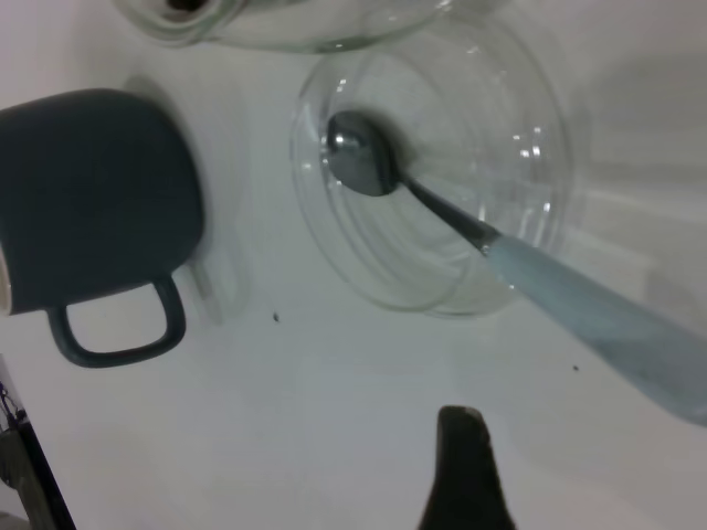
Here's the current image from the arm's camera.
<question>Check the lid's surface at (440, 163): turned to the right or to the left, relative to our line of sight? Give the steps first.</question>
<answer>Normal (right, down, forward): x=-0.73, y=0.31, z=-0.60
Result: Left.</answer>
